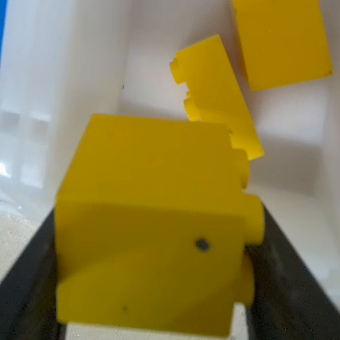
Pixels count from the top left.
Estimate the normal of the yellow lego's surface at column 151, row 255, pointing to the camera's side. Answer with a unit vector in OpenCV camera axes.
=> [0.07, 0.50, -0.86]
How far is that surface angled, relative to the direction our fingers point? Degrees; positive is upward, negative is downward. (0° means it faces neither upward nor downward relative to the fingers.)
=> 18
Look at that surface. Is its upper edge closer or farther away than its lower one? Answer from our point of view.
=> Closer.
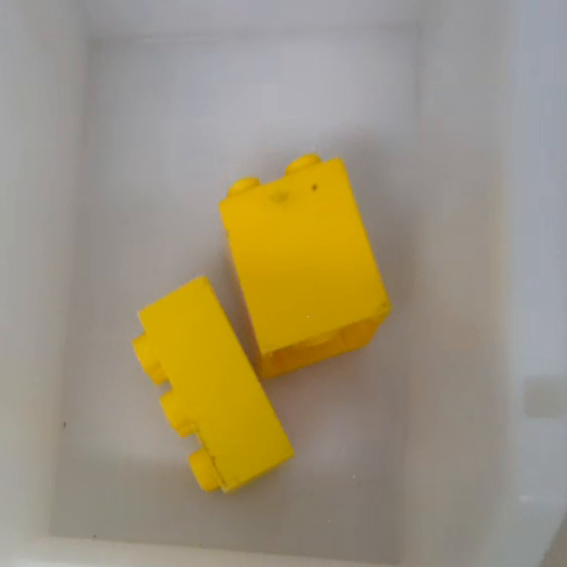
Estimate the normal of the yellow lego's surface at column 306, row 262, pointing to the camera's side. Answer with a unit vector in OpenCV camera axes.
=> [0.07, -0.32, -0.95]
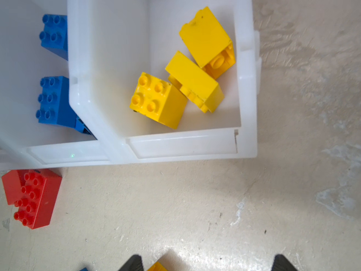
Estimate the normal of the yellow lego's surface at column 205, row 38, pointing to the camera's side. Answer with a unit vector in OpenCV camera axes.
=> [-0.39, -0.14, -0.91]
